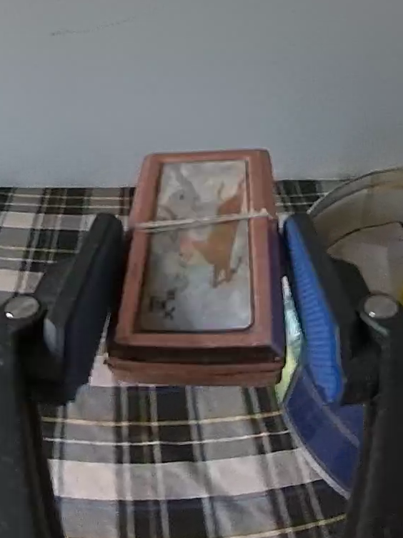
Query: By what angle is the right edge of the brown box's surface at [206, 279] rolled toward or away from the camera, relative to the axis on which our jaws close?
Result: 4 degrees toward
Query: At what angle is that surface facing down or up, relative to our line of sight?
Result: 27 degrees up
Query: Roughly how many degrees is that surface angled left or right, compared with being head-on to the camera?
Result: 3 degrees left
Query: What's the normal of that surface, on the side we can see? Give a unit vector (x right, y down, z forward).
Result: x=-0.06, y=-0.48, z=-0.88
